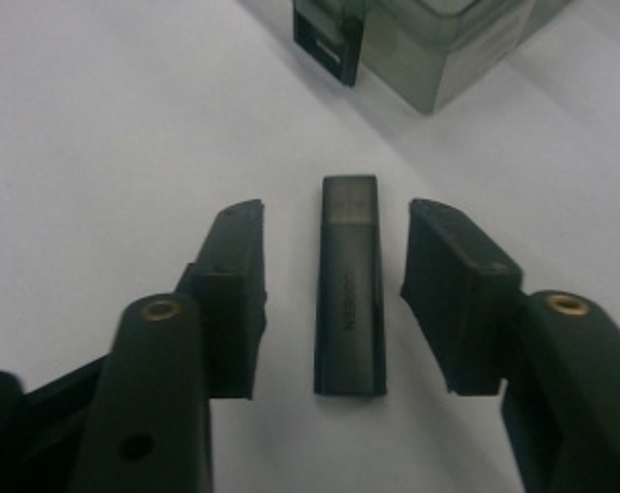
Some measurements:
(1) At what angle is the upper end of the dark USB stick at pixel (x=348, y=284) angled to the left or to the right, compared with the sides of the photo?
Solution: 0°
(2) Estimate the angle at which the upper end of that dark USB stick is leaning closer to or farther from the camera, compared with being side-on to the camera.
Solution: 15° farther from the camera
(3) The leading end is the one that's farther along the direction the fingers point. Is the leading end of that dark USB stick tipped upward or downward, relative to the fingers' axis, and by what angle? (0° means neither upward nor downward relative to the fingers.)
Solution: 53° upward
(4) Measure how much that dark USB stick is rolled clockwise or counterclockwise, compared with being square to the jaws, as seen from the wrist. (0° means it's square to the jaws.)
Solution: 2° clockwise
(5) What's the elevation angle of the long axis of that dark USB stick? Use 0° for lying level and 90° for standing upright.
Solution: 1°
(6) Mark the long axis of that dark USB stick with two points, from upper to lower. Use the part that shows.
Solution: (x=348, y=176) and (x=349, y=395)
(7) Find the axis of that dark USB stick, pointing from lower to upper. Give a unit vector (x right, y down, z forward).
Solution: (0.02, -0.95, 0.32)
